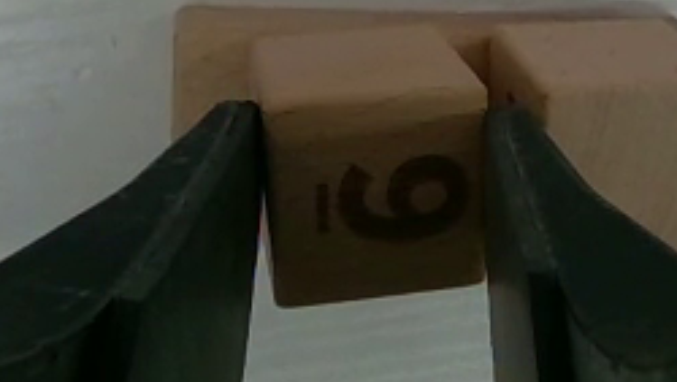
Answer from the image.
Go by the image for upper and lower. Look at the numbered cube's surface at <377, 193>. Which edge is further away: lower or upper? the lower edge
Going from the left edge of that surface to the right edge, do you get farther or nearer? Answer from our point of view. farther
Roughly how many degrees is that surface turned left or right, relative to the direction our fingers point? right by 14 deg
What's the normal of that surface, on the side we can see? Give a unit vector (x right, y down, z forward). (0.15, 0.41, -0.90)
